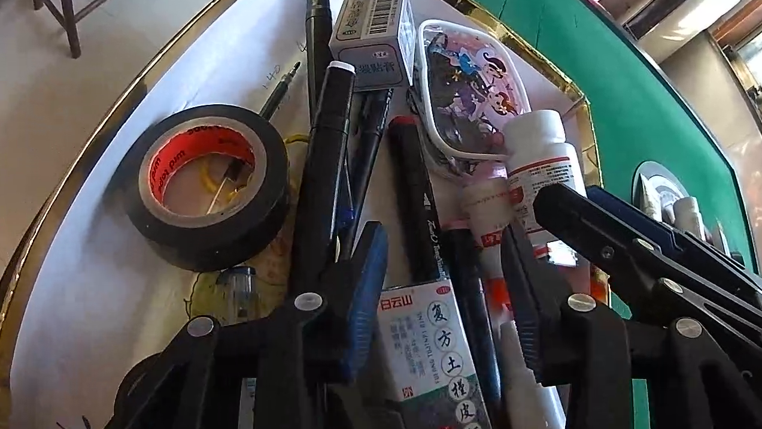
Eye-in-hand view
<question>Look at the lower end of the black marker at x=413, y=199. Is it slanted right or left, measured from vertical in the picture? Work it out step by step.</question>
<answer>Ends: lower x=427, y=283; upper x=401, y=115
Result: right</answer>
